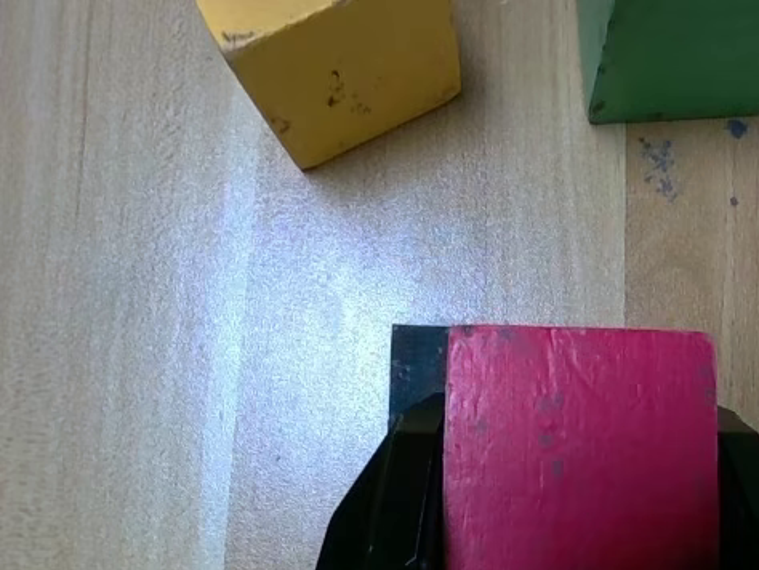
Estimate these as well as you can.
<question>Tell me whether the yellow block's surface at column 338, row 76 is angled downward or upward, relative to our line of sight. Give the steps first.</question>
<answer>Normal (right, down, forward): (0.40, 0.81, -0.44)
Result: Down</answer>
